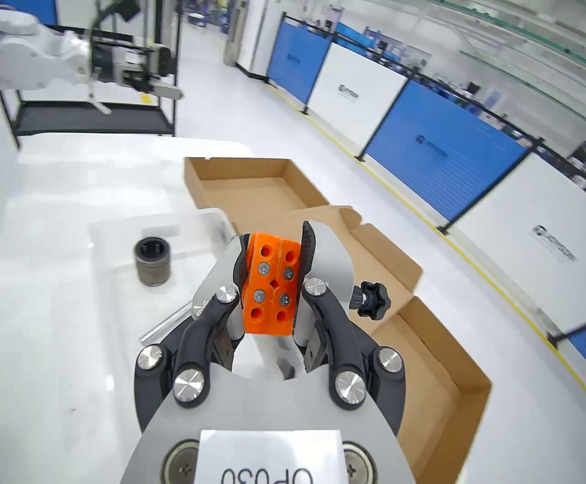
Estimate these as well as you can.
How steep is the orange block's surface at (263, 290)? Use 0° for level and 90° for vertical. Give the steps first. Normal (right, down, forward): [0.31, -0.02, -0.95]
Up: [0.35, -0.63, -0.69]
Result: 39 degrees
